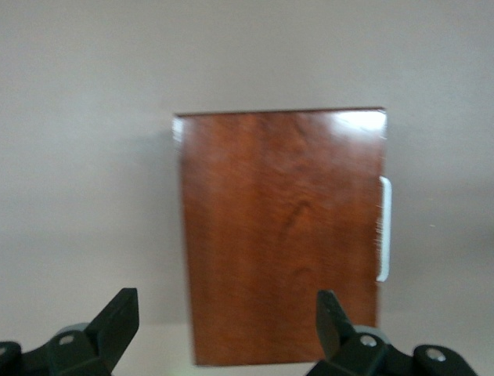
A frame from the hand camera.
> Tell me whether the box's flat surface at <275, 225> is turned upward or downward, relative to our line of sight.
Downward.
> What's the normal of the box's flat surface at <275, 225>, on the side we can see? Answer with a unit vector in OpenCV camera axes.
x=0.02, y=0.14, z=-0.99
